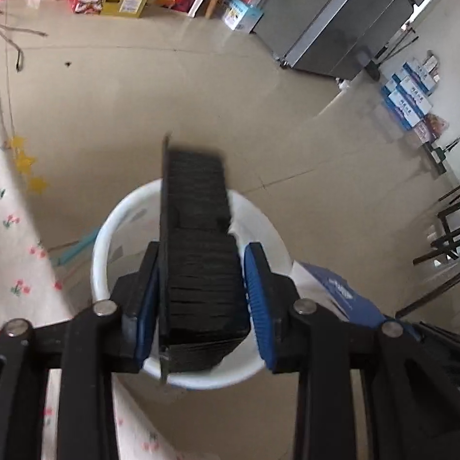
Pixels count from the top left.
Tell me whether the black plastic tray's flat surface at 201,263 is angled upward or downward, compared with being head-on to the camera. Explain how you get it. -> Normal (right, down, forward): x=0.26, y=-0.57, z=-0.78
Result: Upward
